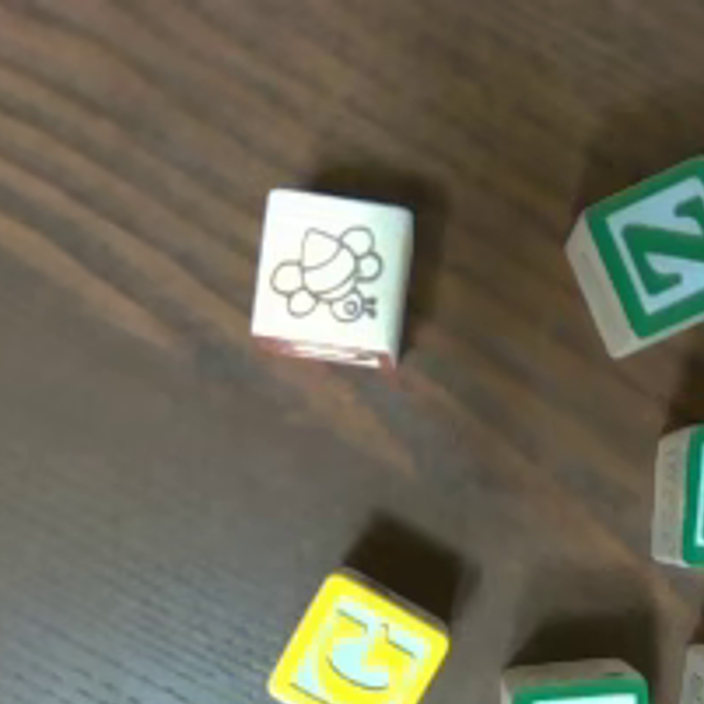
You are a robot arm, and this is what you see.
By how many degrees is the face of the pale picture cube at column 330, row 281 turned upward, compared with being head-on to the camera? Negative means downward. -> 11
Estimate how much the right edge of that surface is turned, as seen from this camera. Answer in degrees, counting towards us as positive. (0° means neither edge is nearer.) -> 5
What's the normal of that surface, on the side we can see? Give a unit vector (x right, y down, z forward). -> (-0.08, -0.14, -0.99)
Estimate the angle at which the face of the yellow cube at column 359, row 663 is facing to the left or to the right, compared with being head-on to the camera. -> 4 degrees left
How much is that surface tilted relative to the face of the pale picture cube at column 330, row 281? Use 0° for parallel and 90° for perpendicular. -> 1 degree
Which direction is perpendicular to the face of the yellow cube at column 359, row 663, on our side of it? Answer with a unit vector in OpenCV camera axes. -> (-0.08, -0.12, -0.99)
